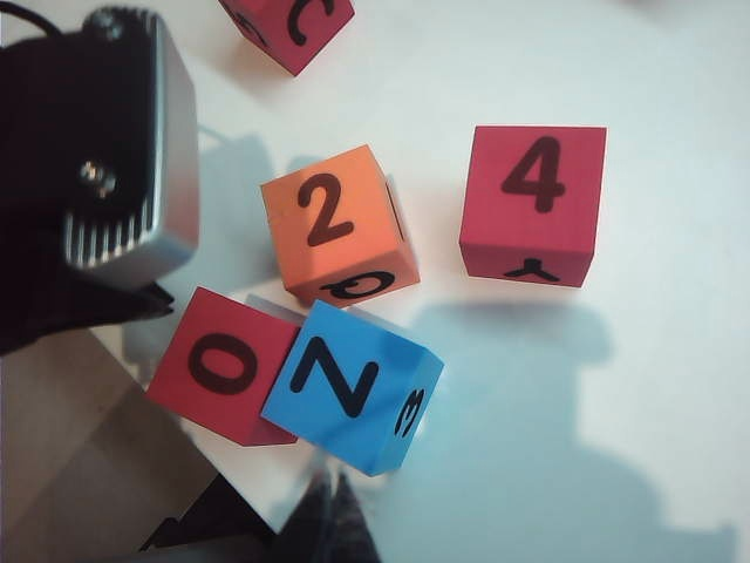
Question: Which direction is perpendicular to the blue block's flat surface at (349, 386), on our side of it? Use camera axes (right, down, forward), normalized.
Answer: x=-0.25, y=-0.27, z=-0.93

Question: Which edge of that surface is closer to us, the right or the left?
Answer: Right

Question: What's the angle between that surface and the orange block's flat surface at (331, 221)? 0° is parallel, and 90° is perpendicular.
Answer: 1 deg

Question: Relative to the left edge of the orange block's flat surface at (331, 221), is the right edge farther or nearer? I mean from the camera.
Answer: Nearer

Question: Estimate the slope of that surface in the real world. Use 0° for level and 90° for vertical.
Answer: 0 deg

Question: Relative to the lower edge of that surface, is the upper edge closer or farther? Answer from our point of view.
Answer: Farther

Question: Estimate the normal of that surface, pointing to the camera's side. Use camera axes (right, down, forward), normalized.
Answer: x=-0.25, y=-0.26, z=-0.93

